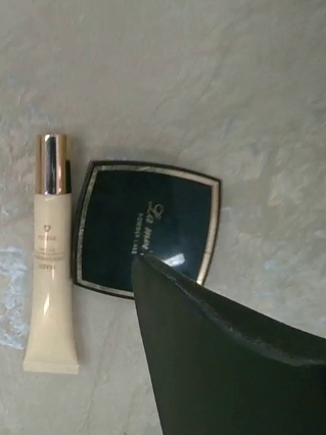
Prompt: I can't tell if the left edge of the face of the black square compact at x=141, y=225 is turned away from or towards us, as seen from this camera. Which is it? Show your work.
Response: Normal (right, down, forward): x=0.20, y=0.12, z=-0.97
Result: towards

